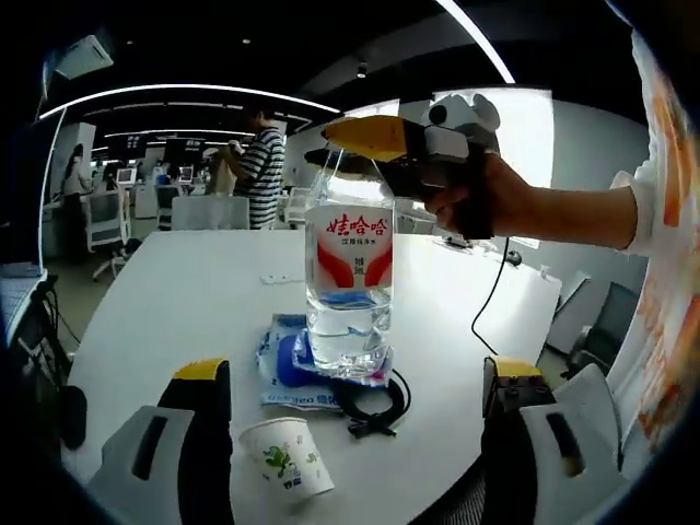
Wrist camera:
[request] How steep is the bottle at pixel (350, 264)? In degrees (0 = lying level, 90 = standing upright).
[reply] 73 degrees
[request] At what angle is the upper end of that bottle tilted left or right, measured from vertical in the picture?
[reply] 2 degrees right
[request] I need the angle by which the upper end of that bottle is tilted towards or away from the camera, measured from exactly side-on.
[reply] 5 degrees towards
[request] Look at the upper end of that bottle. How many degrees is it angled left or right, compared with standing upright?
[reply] 8 degrees left
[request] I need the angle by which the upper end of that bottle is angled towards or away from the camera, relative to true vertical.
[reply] 15 degrees away
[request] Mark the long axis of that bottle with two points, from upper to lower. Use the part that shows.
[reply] (354, 151) and (347, 377)
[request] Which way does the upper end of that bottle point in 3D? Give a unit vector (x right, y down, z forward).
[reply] (0.03, -1.00, -0.06)
